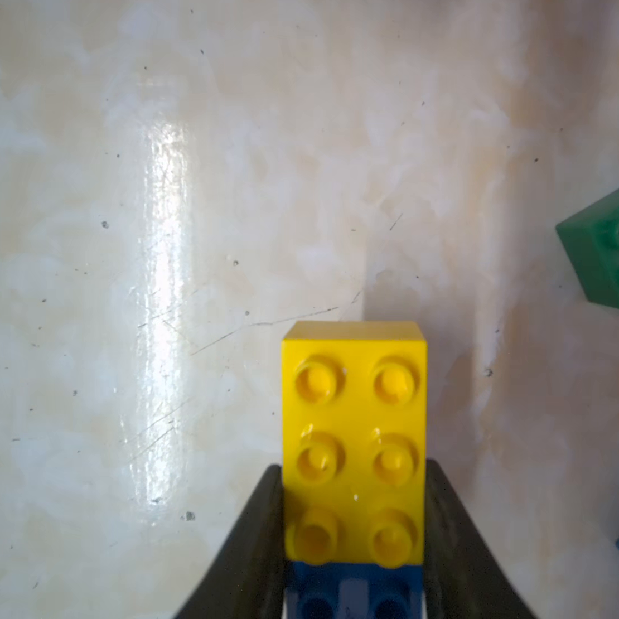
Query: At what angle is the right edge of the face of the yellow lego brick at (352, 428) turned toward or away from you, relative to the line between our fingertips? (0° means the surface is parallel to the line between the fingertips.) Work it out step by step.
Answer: Normal (right, down, forward): [-0.15, 0.09, -0.98]
Line between the fingertips: [0.99, 0.01, -0.13]
Result: 1 deg toward
